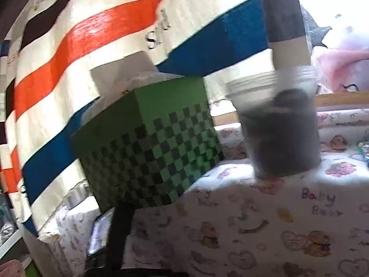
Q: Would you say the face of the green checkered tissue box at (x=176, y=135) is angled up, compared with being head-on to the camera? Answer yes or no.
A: yes
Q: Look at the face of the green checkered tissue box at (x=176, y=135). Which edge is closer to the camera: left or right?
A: left
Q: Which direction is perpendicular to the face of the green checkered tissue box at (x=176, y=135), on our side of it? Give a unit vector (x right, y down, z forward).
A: (0.75, -0.18, -0.64)
